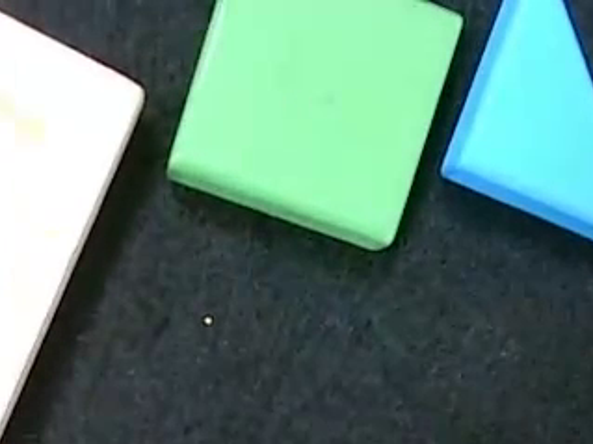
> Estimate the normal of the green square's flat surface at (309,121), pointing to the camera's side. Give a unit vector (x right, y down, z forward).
(0.22, -0.13, -0.97)
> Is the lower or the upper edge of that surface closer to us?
Lower
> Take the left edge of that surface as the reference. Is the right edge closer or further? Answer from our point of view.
Further
